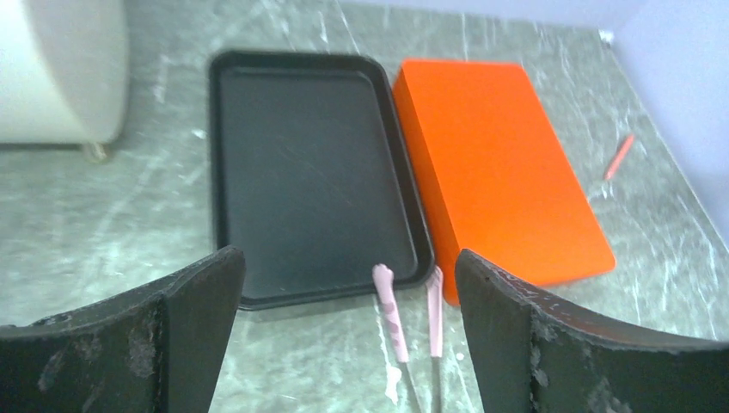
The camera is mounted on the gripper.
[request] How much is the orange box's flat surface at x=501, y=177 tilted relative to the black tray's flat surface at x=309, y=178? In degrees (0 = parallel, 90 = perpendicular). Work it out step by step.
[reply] Normal (right, down, forward): x=0.23, y=-0.43, z=-0.87
Other normal: x=0.24, y=-0.43, z=-0.87
Result: 1 degree
